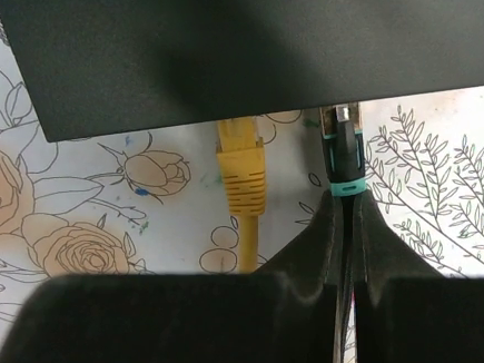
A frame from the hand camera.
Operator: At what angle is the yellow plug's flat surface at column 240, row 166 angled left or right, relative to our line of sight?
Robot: Left by 1 degree.
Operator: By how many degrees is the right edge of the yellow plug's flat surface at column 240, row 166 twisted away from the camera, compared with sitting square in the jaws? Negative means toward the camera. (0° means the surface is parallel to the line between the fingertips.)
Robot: 12
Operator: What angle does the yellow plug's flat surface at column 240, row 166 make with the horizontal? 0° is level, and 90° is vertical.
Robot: 3 degrees.
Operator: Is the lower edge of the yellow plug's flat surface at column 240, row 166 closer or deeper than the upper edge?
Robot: Deeper.
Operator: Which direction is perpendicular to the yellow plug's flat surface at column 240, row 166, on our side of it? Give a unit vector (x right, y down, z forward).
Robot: [-0.02, 0.50, -0.87]
